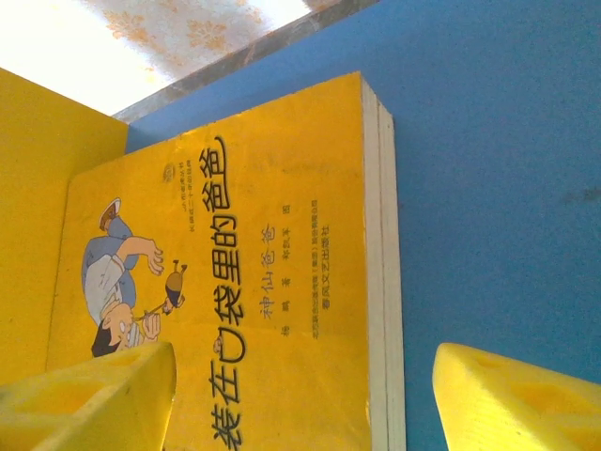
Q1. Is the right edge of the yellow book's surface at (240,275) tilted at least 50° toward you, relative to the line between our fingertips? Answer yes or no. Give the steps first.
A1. Normal (right, down, forward): (-0.57, -0.16, -0.81)
Line between the fingertips: (1.00, 0.00, -0.01)
Result: No.

